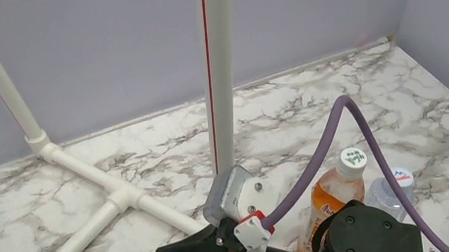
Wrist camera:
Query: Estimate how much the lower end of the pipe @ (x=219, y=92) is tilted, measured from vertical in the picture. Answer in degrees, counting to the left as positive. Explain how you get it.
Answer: Ends: lower (x=221, y=173); upper (x=217, y=0)
Result: -1
